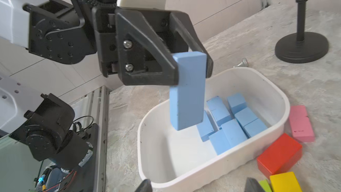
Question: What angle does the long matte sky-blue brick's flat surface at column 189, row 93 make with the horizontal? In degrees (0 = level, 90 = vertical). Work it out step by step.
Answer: Normal (right, down, forward): (0.34, 0.38, -0.86)
Up: (-0.41, -0.72, -0.56)
Result: 86°

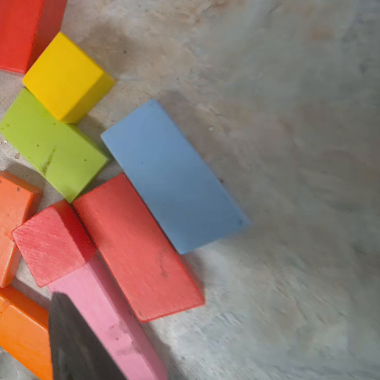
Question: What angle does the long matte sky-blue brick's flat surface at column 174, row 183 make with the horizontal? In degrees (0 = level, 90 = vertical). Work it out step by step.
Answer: Normal (right, down, forward): (0.03, 0.14, -0.99)
Up: (0.00, 0.14, -0.99)
Result: 2°

